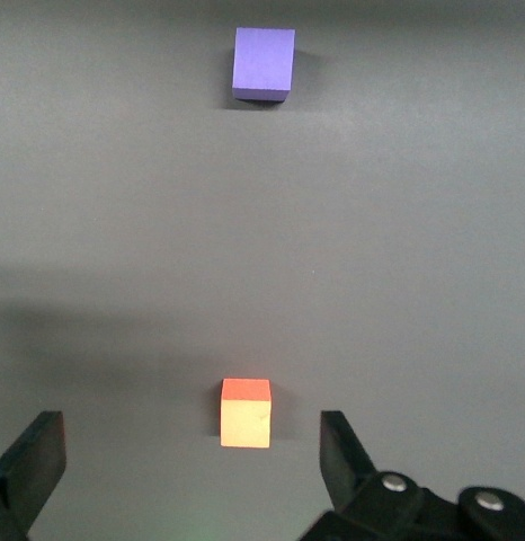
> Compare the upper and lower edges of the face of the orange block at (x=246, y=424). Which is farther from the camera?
Lower.
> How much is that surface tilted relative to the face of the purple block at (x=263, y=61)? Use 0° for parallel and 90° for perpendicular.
6 degrees.
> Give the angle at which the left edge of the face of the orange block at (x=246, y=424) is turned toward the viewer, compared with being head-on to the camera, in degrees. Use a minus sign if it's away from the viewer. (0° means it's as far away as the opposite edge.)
0
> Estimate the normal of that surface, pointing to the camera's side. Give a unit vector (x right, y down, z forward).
(0.05, 0.12, -0.99)
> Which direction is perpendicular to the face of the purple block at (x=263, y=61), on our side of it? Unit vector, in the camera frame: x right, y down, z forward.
(-0.02, 0.20, -0.98)
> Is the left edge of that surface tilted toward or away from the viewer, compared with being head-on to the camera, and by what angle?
2 degrees away.
